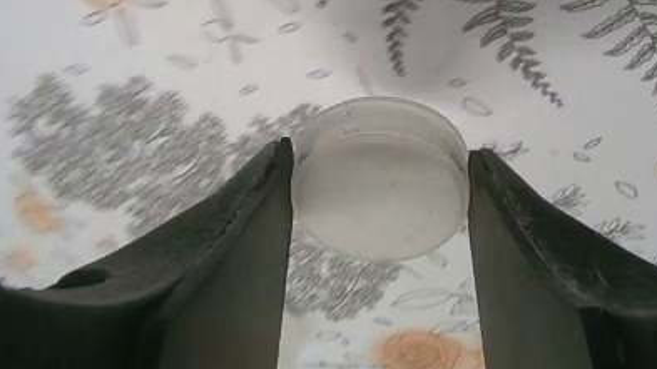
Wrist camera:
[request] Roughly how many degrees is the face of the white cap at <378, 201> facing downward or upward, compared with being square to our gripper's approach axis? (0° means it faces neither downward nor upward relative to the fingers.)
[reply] 20 deg up.
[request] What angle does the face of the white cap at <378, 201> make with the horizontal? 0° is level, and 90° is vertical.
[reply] 5 deg.
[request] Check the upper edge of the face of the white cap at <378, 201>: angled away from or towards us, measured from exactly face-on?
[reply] Towards.
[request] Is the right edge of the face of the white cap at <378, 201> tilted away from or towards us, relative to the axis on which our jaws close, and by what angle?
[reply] 1 deg towards.
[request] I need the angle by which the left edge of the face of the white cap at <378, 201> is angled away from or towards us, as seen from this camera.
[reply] 2 deg away.
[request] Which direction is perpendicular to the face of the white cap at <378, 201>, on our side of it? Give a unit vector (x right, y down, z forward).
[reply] [-0.09, 0.63, -0.77]
